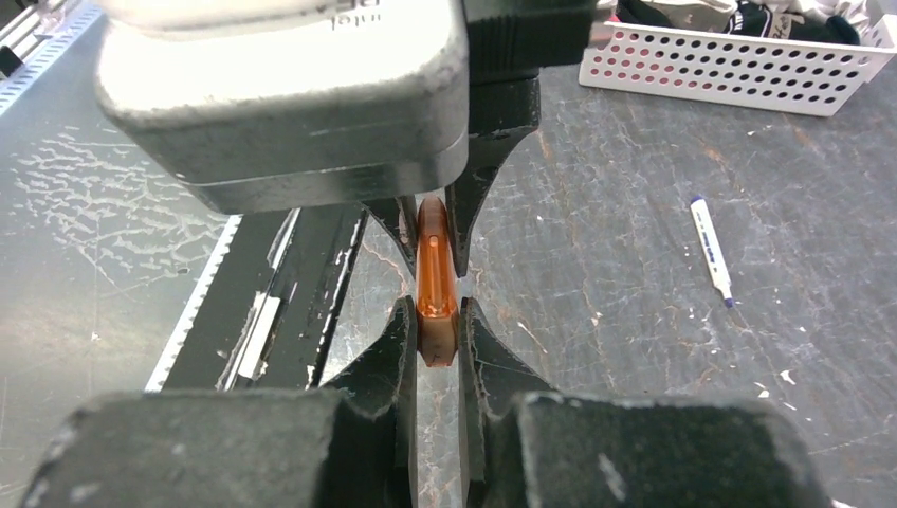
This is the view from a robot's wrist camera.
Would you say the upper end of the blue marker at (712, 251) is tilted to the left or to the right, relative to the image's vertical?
left

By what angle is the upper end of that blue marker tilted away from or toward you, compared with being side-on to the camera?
away by 32°

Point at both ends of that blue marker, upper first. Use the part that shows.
(695, 197) and (730, 307)

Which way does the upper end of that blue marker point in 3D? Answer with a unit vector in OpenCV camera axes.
x=0.06, y=-0.82, z=0.57

